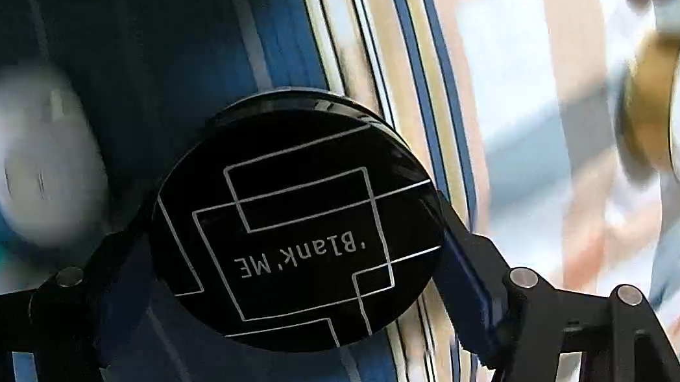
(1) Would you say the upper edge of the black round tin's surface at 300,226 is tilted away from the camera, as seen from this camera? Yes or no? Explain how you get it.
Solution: Normal (right, down, forward): x=0.11, y=0.37, z=-0.92
Result: no
